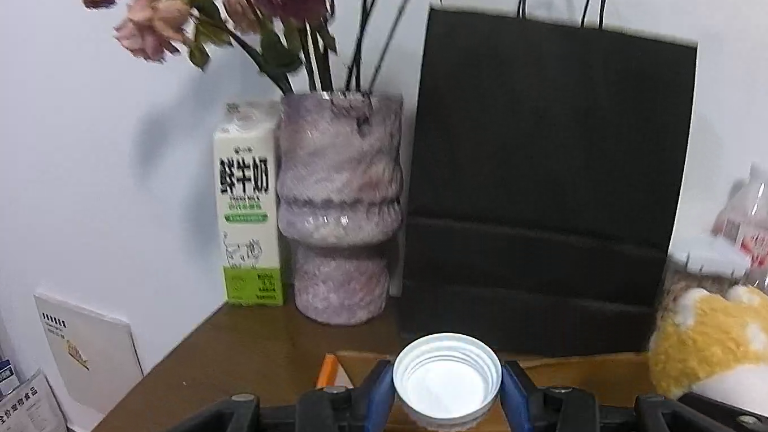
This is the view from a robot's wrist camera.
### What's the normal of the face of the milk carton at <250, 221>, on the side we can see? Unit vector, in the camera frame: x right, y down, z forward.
[0.00, 0.25, -0.97]

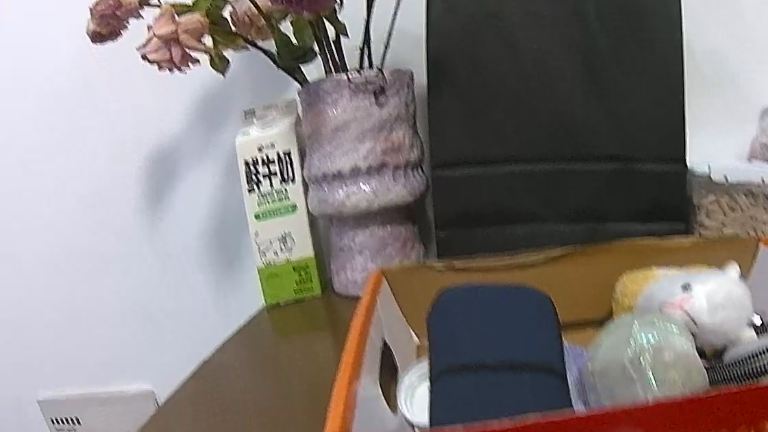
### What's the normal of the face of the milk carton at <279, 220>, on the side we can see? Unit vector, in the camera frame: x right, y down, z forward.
[-0.03, 0.14, -0.99]

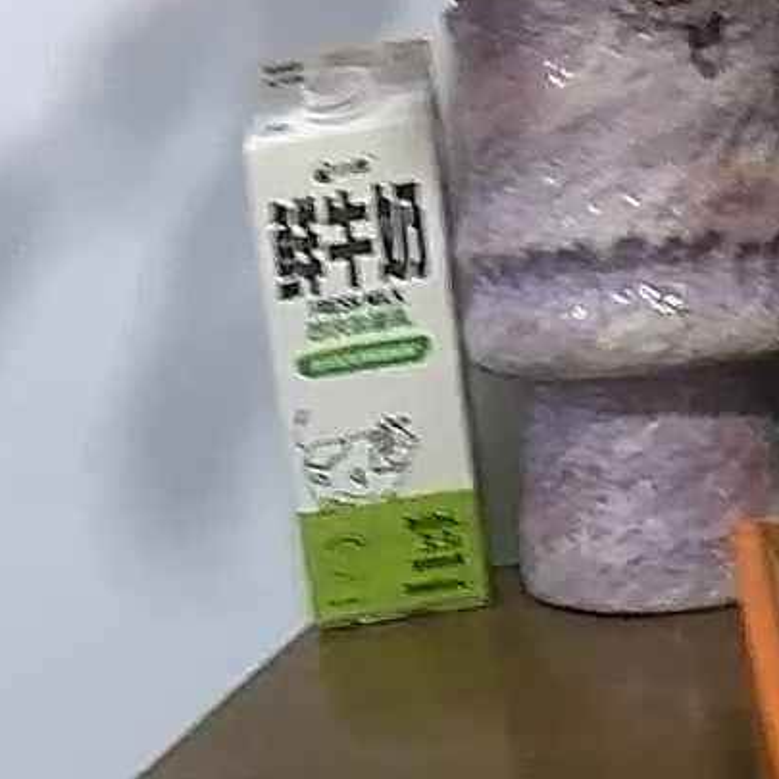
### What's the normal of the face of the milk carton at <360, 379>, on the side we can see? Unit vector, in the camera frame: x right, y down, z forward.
[-0.12, 0.11, -0.99]

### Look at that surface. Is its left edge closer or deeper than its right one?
Deeper.

